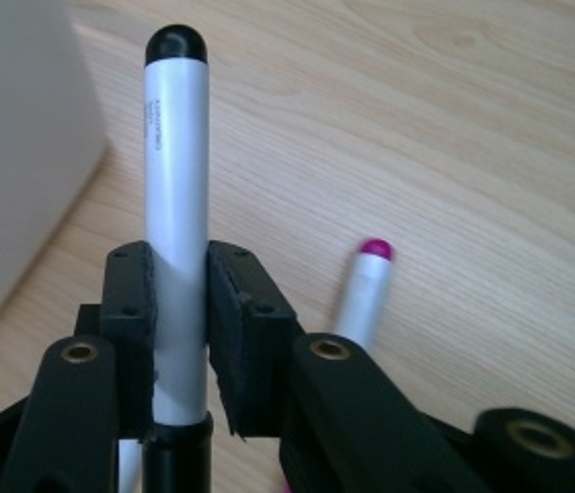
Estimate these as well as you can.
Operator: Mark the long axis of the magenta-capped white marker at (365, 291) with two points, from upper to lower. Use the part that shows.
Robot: (380, 239) and (350, 344)
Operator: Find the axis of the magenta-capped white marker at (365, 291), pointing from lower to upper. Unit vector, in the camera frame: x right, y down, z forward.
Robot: [0.28, -0.91, 0.30]
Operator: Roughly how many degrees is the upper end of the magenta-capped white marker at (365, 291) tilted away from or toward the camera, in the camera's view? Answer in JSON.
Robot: {"direction": "away", "degrees": 15}
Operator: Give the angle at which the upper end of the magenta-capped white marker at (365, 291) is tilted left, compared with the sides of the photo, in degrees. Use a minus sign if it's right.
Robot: -16
